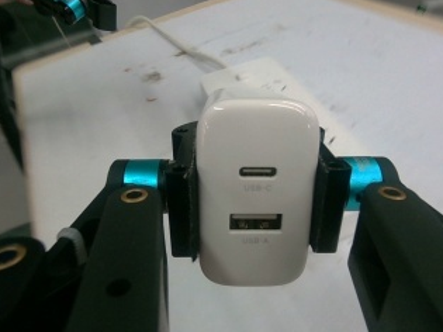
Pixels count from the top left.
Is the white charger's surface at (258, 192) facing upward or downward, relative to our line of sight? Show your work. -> Normal (right, down, forward): x=-0.03, y=0.24, z=-0.97
Result: Down
